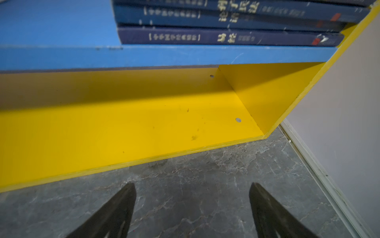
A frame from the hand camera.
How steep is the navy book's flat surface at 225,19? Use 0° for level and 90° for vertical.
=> 86 deg
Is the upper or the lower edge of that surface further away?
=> lower
